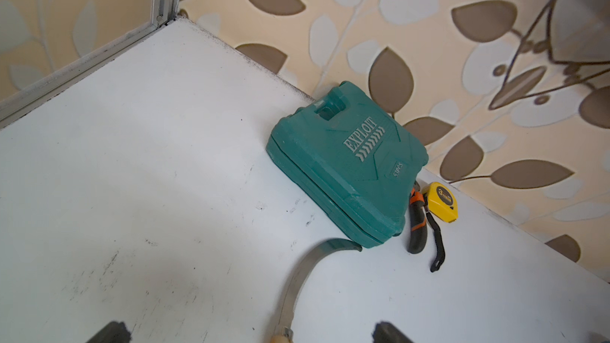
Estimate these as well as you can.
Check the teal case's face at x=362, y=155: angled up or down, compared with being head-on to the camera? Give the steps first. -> Normal (right, down, forward): [0.51, -0.60, -0.62]
Result: Up.
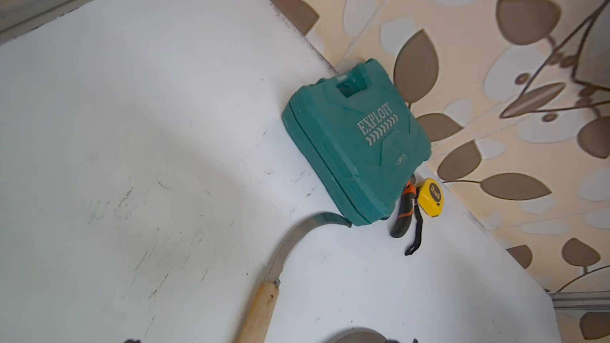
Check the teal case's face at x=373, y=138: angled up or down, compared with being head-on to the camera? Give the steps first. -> Normal (right, down, forward): [0.60, -0.44, -0.67]
Result: Up.
